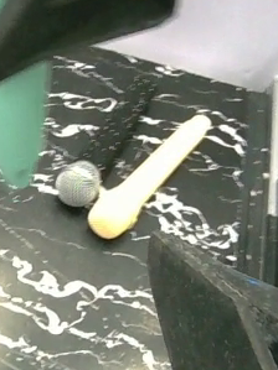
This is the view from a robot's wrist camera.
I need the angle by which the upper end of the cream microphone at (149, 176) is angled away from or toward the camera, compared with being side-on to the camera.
Away from the camera by 45°

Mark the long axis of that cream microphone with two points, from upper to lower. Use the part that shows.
(207, 117) and (95, 232)

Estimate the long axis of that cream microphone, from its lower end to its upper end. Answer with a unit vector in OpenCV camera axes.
x=0.51, y=-0.54, z=0.67

